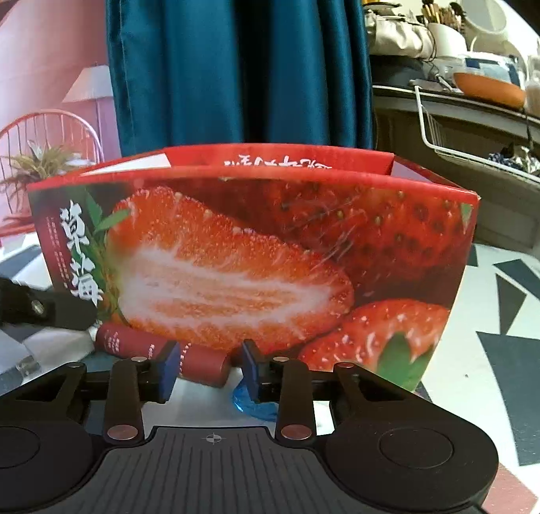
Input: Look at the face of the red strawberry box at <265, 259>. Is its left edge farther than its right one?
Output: Yes.
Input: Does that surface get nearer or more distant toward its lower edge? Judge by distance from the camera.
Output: More distant.
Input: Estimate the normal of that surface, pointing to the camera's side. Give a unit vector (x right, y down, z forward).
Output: [-0.23, 0.39, -0.89]
